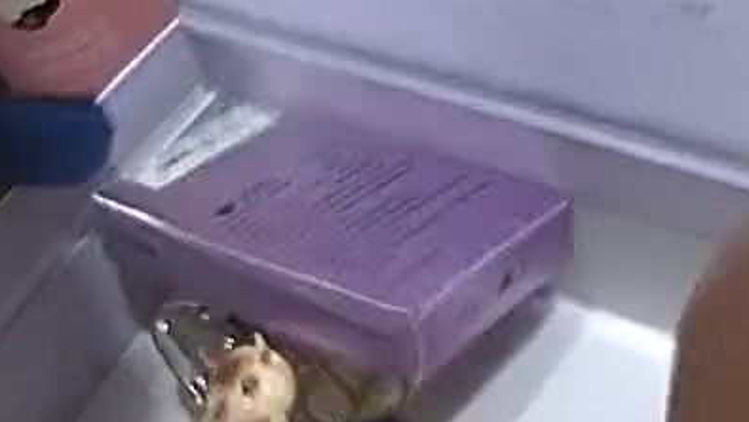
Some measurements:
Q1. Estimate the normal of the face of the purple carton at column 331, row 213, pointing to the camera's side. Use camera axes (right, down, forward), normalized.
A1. (-0.15, -0.85, -0.51)

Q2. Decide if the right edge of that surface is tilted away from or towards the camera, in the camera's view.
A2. Towards.

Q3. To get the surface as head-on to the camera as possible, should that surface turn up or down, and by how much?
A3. Turn it down by 59°.

